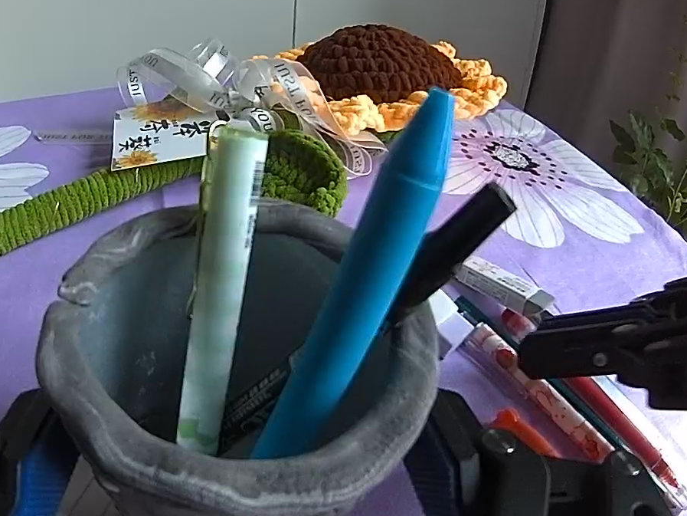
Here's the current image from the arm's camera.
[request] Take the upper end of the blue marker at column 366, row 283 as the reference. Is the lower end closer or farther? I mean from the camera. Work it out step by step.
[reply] Ends: lower column 274, row 469; upper column 442, row 90
Axis, upper to lower (right, down, forward): (-0.36, 0.87, 0.34)
Result: farther
